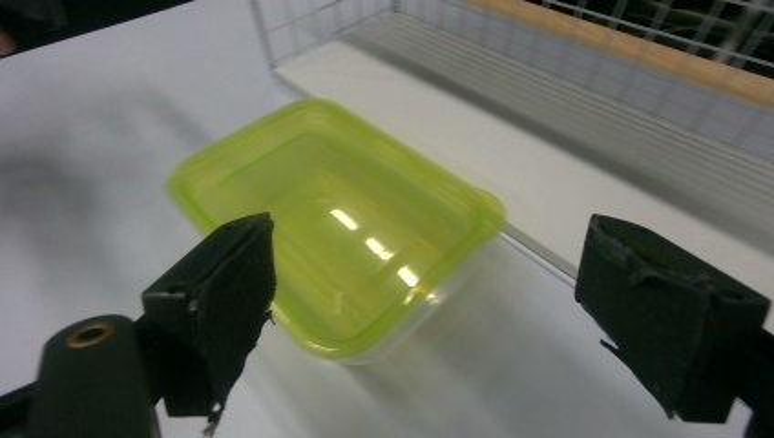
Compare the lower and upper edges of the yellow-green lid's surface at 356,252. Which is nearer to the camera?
Lower
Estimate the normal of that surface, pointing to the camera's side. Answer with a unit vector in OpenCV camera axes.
x=-0.02, y=-0.61, z=-0.79
